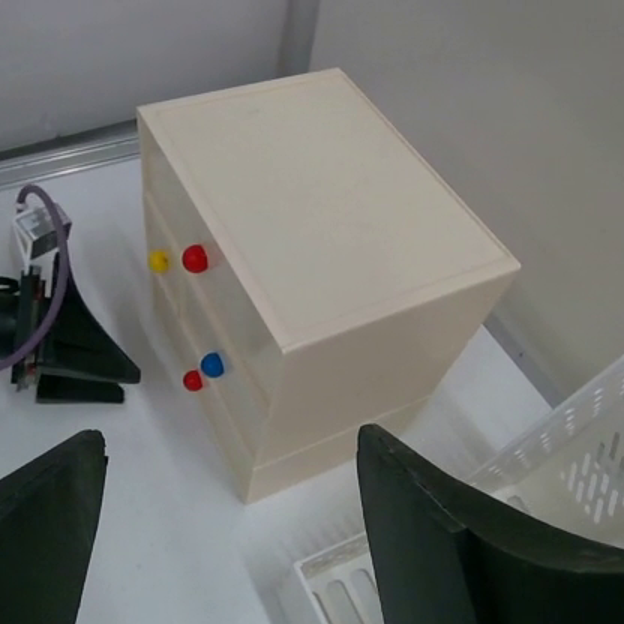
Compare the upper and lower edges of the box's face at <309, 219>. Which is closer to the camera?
Lower.
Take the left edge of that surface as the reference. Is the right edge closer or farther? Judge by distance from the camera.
Farther.
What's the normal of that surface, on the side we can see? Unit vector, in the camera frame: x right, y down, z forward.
x=0.17, y=-0.61, z=-0.77
